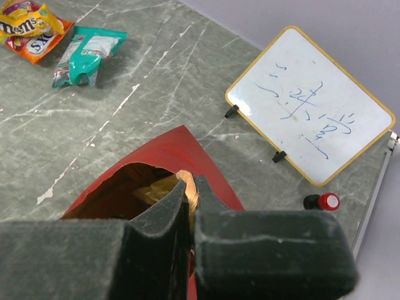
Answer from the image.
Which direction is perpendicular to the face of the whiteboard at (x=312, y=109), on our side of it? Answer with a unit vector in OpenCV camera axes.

(-0.23, 0.12, -0.97)

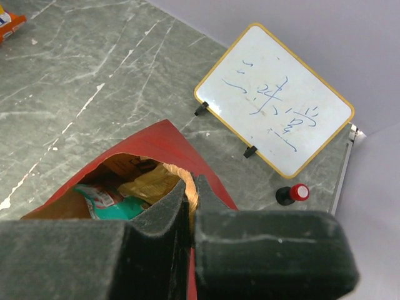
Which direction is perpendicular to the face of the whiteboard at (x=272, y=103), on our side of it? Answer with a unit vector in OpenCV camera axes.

(-0.11, 0.11, -0.99)

